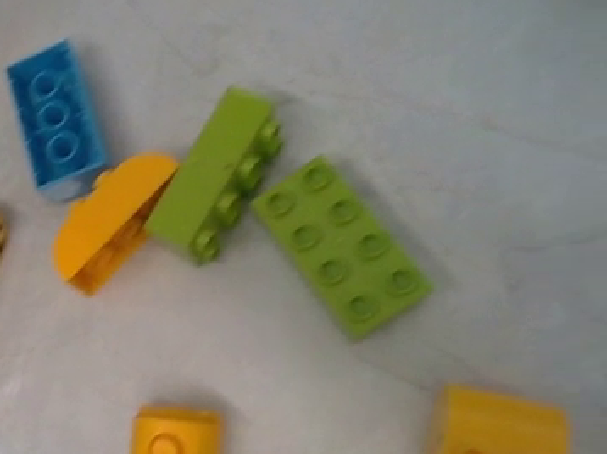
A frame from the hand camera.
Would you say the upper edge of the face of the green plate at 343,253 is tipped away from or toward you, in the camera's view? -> Away
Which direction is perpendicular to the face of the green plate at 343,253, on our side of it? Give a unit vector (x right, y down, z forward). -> [0.00, -0.30, -0.95]
